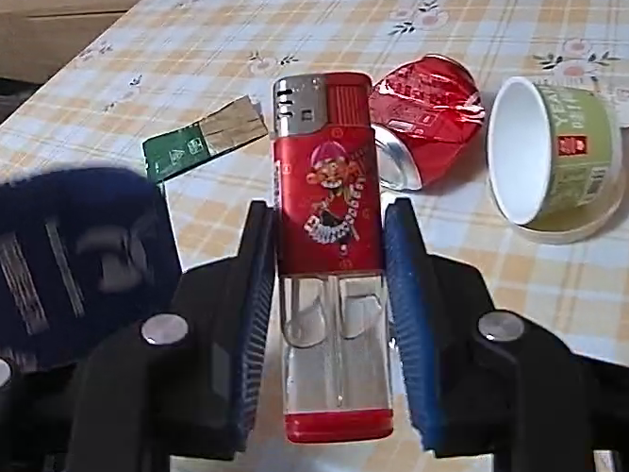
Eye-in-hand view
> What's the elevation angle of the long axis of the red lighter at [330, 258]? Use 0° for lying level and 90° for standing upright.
32 degrees.
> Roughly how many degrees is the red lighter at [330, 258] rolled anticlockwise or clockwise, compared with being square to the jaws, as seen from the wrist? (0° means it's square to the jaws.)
Anticlockwise by 5 degrees.
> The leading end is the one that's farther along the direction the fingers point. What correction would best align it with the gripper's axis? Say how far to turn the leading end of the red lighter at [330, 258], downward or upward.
Turn it downward by 51 degrees.
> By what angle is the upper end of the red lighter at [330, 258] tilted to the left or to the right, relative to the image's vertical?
To the left by 4 degrees.
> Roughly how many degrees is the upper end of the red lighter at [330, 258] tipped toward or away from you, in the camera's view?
Away from me by 7 degrees.
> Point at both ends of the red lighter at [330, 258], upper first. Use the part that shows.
[318, 73] and [344, 441]
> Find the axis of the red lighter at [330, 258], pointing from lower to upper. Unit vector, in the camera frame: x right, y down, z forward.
[-0.06, -0.99, 0.15]
